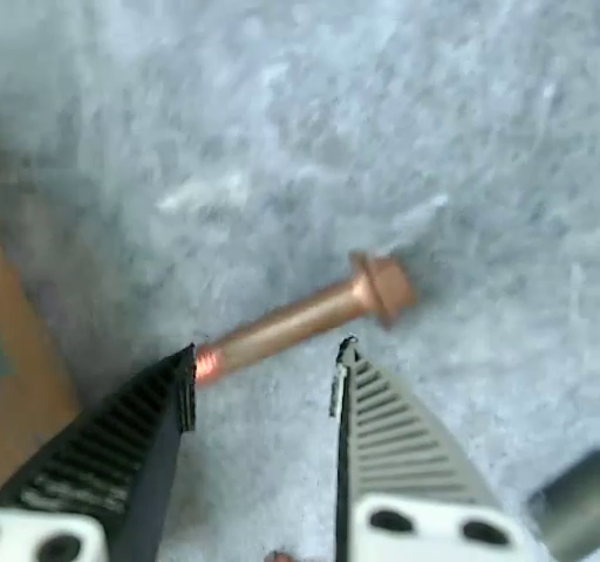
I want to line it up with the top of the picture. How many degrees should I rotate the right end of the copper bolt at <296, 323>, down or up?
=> Turn it down by 25°.
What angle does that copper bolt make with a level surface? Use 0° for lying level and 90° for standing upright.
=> 9°.
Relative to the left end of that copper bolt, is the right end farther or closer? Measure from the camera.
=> Closer.
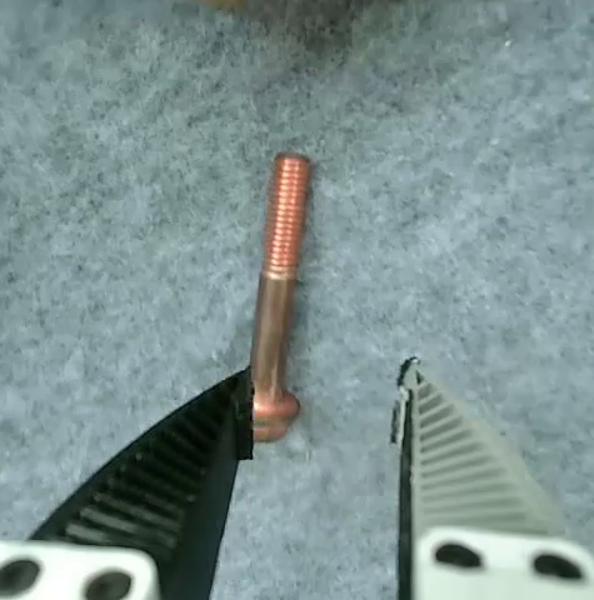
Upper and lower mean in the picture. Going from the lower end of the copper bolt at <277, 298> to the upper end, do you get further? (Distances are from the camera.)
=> No.
